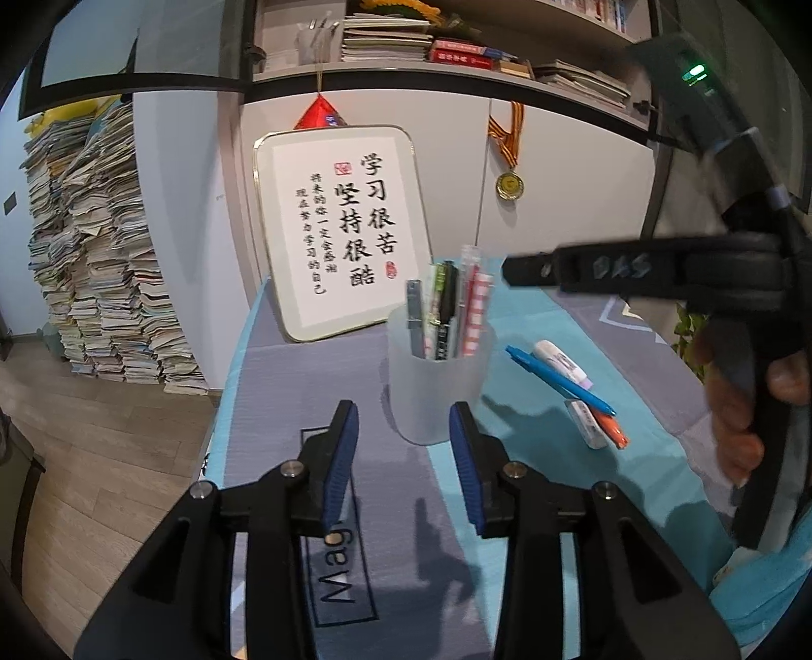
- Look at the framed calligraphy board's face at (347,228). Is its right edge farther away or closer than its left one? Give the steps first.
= Normal (right, down, forward): x=0.43, y=0.15, z=-0.89
Result: Farther away.
